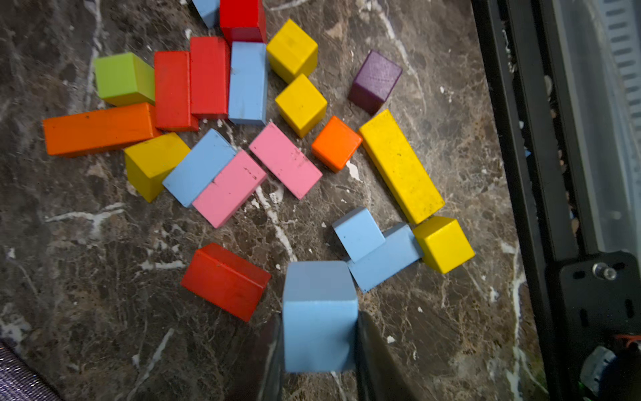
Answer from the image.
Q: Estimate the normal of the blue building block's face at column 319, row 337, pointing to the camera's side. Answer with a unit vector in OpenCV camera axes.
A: x=0.05, y=0.10, z=-0.99
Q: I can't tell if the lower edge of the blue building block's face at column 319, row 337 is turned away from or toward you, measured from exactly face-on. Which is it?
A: away from me
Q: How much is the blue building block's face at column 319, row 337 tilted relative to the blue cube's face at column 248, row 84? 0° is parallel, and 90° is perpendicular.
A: 5°
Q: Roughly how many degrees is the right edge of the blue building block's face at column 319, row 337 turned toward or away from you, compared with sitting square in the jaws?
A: 1° away from me
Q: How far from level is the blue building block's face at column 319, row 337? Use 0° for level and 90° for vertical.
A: 5°
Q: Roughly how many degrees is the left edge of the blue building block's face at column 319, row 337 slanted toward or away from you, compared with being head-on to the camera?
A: 3° toward me
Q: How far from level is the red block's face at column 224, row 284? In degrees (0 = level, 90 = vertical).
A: 1°
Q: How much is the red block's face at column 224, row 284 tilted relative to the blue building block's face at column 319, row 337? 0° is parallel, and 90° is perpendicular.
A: 4°
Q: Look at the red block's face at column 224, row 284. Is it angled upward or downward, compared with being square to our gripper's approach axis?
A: upward
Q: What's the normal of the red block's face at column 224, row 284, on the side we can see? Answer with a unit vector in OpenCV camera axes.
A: x=0.02, y=0.04, z=-1.00
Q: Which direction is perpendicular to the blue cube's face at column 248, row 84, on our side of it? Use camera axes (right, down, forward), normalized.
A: x=0.04, y=0.02, z=-1.00
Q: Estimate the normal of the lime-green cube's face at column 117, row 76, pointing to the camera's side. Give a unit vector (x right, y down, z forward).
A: x=0.03, y=0.04, z=-1.00
